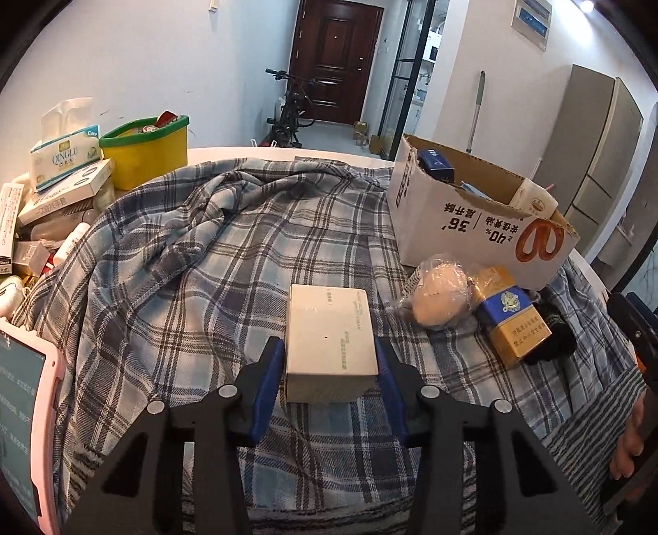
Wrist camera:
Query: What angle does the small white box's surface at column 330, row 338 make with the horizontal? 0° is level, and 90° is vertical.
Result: 1°.
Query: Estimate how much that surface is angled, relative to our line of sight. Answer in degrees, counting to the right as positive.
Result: 11
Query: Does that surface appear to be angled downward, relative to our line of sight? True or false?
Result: False.
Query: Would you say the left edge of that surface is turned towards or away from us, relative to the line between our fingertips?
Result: Towards us.
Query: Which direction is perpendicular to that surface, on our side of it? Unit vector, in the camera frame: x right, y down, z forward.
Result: [0.17, -0.69, -0.70]
